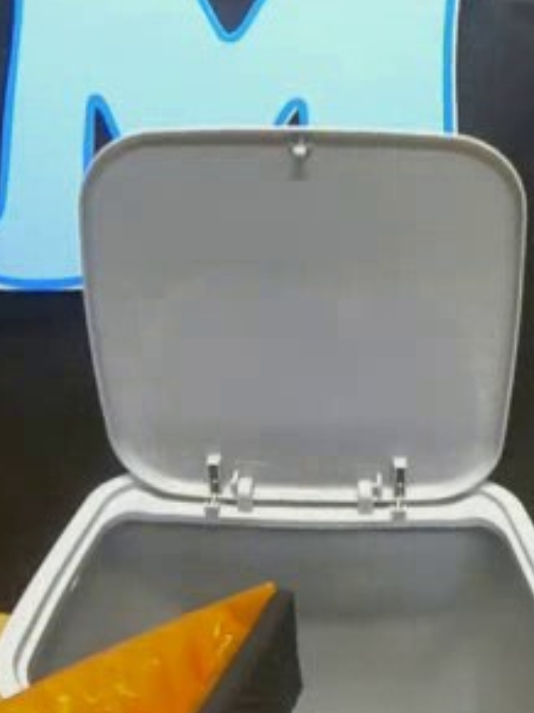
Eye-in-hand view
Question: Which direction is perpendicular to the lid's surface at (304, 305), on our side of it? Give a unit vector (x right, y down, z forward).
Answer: (-0.14, 0.42, -0.90)

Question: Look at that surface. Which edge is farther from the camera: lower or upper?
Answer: lower

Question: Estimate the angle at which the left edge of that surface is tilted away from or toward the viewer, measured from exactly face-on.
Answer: away by 6 degrees

